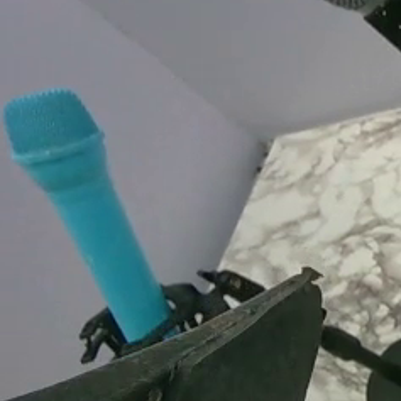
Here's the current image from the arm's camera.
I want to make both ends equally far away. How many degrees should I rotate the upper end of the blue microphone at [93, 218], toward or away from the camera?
Turn it 18 deg away from the camera.

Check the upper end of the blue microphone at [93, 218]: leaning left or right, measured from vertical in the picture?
Left.

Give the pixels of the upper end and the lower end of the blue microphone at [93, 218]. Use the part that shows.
[33, 93] and [150, 334]

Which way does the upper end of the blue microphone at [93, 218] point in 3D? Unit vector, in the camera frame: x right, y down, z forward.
[-0.32, -0.89, -0.33]

